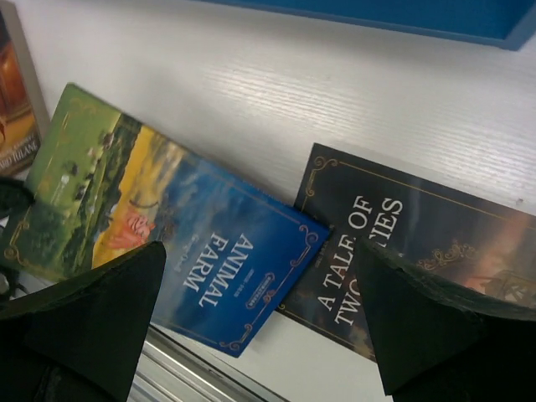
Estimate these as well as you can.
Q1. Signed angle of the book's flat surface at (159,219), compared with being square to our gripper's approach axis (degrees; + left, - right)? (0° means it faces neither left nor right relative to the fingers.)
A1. -2

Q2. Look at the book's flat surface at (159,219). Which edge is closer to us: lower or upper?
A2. the upper edge

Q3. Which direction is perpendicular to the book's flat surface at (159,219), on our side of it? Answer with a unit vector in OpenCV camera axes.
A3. [0.02, 0.30, -0.95]

